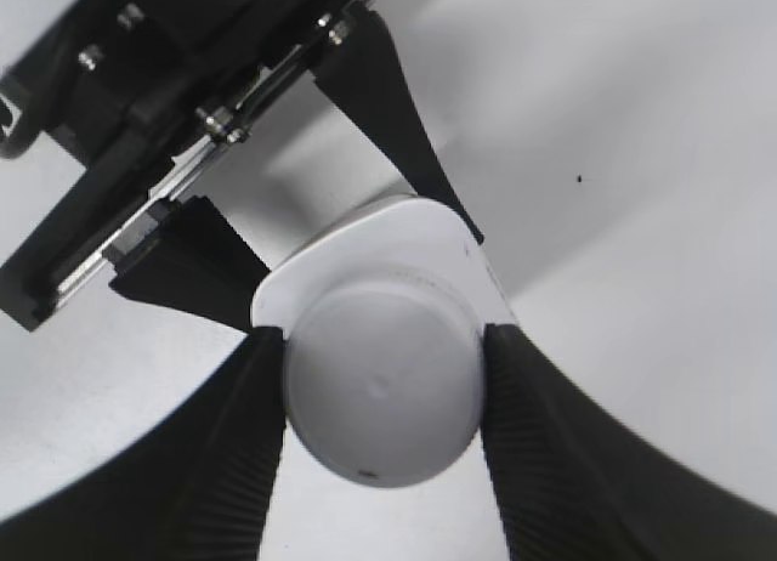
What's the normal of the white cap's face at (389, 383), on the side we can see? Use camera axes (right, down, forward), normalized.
[-0.10, 0.02, -0.99]
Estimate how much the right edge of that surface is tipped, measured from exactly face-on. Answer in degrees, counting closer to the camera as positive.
6
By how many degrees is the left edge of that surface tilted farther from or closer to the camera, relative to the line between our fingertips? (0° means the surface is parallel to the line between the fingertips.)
7° farther
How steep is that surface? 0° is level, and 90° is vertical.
8°
